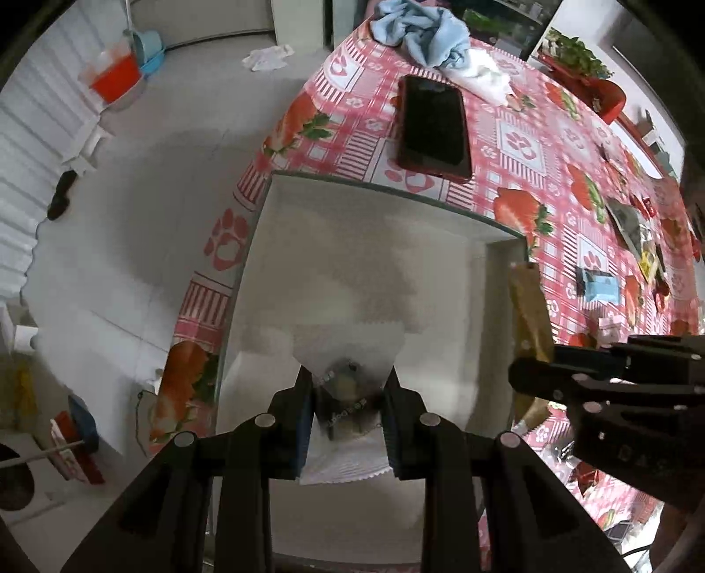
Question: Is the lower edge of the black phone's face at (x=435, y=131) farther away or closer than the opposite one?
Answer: closer

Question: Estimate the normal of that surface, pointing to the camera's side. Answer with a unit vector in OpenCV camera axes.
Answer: [0.06, -0.21, -0.98]

